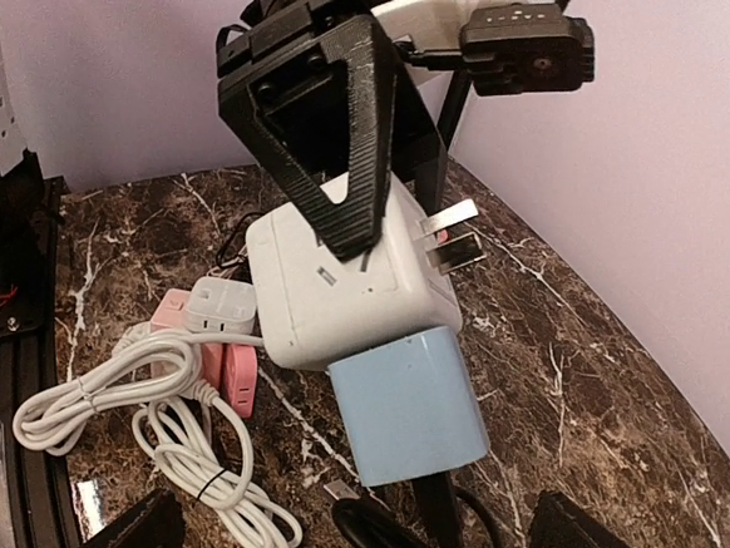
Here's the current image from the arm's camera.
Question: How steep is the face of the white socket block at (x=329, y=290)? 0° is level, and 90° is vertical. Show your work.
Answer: Normal (right, down, forward): [-0.42, -0.21, -0.88]
Up: [0.21, -0.73, -0.65]
Result: 50 degrees.

